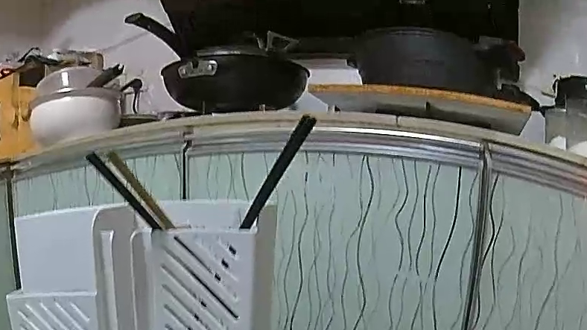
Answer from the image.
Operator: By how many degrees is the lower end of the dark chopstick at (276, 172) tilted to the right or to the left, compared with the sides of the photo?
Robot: Left by 31 deg.
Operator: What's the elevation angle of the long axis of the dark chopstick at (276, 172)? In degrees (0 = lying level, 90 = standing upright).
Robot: 60 deg.
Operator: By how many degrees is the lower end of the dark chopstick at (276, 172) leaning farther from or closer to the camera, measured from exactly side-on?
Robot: Farther by 14 deg.
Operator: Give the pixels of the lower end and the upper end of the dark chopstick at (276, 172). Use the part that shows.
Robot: (243, 230) and (311, 115)
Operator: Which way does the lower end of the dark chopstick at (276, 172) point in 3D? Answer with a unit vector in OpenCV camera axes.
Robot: x=-0.48, y=0.85, z=0.20
